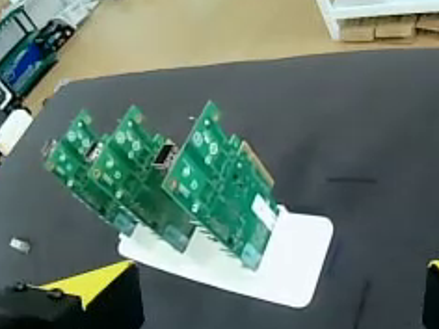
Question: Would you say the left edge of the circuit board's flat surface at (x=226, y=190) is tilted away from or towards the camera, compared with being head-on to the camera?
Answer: Towards

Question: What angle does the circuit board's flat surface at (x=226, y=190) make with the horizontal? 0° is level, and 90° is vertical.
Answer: 89°

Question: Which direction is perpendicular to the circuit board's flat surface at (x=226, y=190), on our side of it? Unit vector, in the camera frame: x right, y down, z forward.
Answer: [0.78, 0.08, -0.63]

